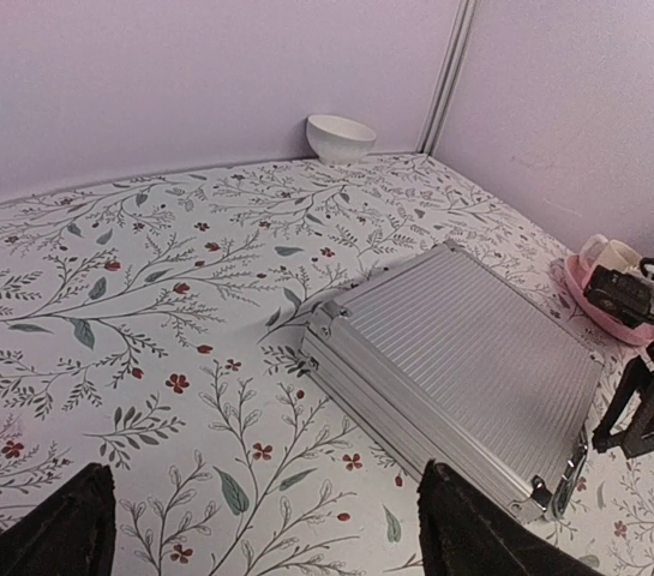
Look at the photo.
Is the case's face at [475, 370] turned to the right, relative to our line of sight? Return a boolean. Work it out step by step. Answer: Normal (right, down, forward): x=0.25, y=-0.76, z=-0.60
Result: True
